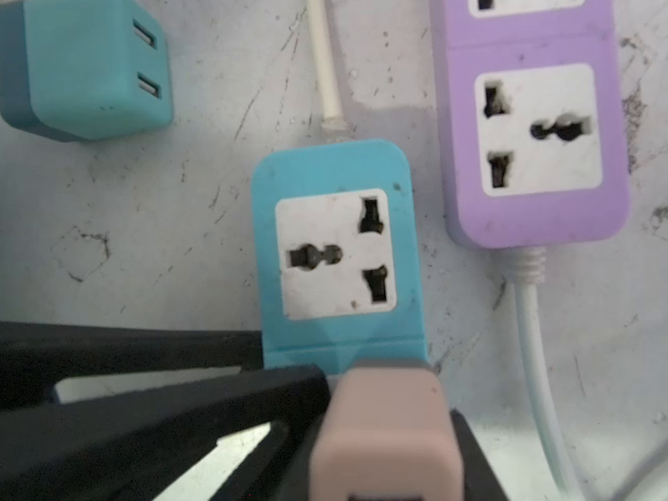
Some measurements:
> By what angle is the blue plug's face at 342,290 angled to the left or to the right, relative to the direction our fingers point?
5 degrees to the left
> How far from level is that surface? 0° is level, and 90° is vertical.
0 degrees
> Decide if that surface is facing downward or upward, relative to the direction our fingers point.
upward
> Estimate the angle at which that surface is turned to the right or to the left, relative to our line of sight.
11 degrees to the left
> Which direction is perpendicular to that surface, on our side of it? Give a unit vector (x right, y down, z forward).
(-0.21, 0.02, -0.98)
